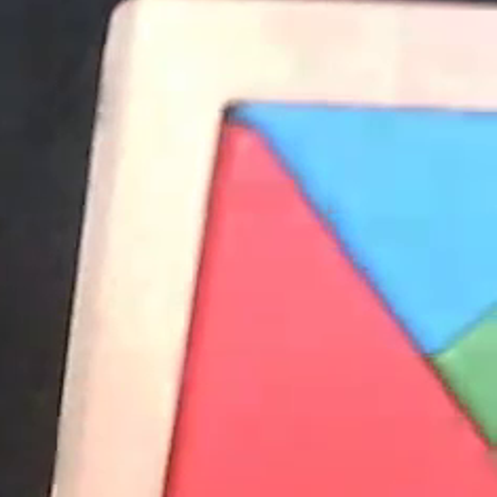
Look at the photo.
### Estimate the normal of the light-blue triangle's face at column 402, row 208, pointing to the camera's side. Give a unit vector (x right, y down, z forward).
(0.32, 0.17, -0.93)

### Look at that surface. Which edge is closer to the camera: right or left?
Left.

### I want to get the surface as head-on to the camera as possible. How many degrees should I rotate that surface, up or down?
Turn it up by 9°.

